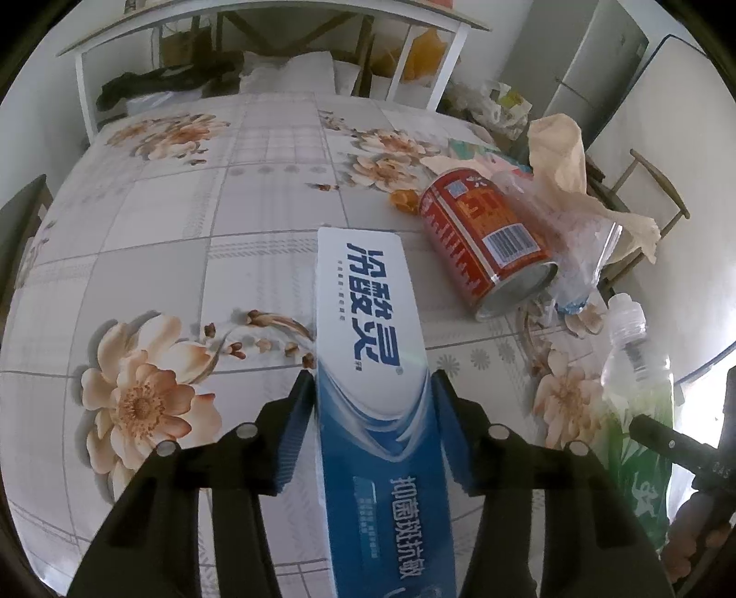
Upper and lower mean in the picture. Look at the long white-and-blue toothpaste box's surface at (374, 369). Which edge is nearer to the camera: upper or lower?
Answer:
Lower
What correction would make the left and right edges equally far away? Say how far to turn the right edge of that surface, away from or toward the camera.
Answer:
Turn it 13° toward the camera
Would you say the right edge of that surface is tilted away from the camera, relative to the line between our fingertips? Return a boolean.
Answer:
True
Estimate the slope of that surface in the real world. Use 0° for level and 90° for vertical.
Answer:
3°
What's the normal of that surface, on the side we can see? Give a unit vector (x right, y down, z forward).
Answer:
(0.19, -0.59, -0.79)
